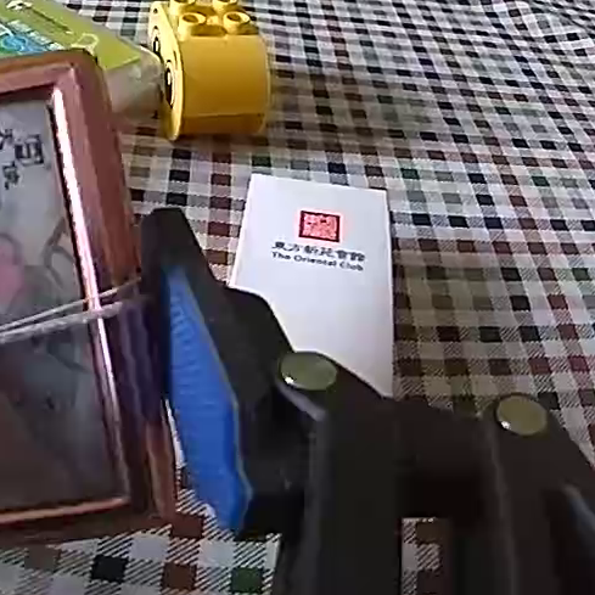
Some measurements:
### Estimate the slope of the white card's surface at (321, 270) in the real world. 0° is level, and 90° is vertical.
1 degree.

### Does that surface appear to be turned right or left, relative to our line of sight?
Right.

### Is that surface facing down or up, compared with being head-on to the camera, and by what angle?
46 degrees up.

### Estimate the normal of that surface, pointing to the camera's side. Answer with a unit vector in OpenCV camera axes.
[0.19, -0.68, -0.71]

